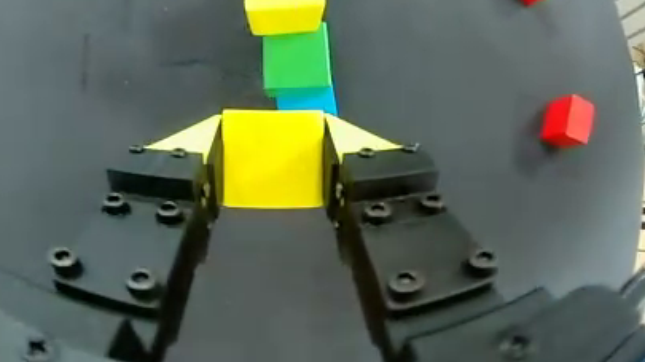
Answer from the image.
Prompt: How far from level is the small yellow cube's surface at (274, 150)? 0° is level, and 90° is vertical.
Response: 3°

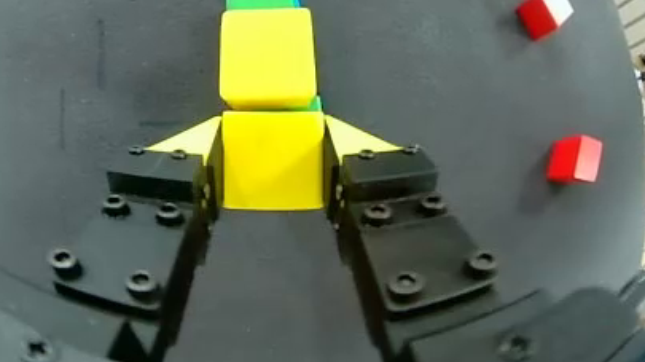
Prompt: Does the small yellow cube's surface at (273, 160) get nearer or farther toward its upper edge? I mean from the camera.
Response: Nearer

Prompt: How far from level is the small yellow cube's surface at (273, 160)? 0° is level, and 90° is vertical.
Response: 10°

